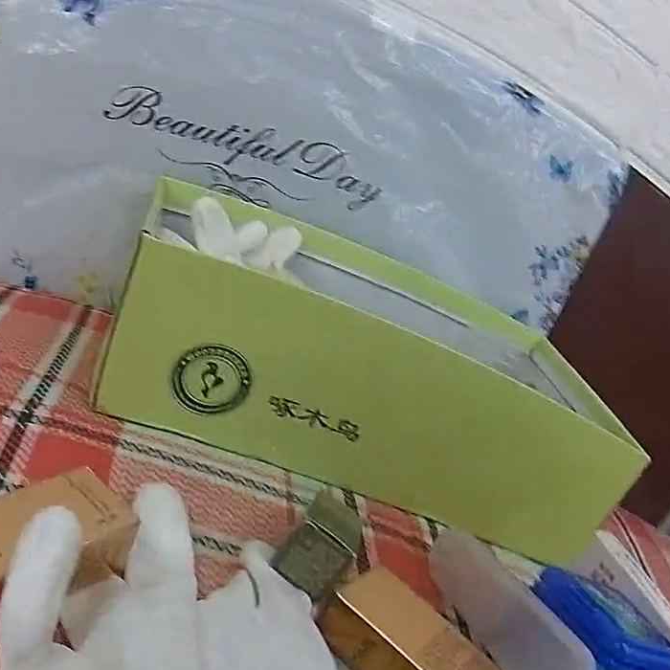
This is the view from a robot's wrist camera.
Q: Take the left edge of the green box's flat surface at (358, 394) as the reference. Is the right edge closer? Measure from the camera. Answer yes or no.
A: no
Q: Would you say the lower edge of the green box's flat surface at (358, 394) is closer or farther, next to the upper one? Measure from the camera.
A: farther
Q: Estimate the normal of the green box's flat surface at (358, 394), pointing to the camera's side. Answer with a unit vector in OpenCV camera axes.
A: (0.14, 0.40, -0.91)
